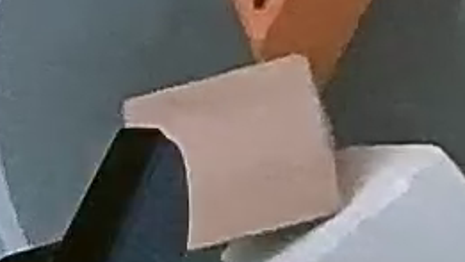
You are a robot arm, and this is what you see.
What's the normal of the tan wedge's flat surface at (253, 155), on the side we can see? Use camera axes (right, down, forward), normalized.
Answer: (-0.21, -0.54, -0.81)
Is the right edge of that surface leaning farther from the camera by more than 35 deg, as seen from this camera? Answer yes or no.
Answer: No.
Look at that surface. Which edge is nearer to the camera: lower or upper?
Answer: Lower.
